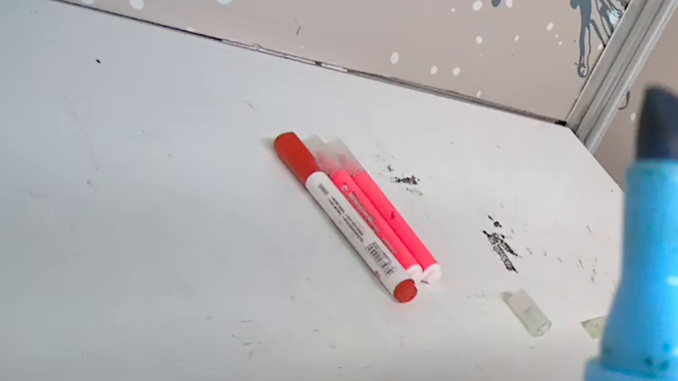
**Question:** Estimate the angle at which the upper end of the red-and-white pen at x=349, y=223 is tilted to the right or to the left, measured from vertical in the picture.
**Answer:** 39° to the left

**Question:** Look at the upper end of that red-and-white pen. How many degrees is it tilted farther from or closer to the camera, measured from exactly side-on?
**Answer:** 39° farther from the camera

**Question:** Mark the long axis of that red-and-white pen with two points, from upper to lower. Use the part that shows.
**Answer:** x=279, y=135 and x=411, y=299

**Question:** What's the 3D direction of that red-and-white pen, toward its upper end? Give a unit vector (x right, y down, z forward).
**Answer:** (-0.48, -0.59, 0.65)

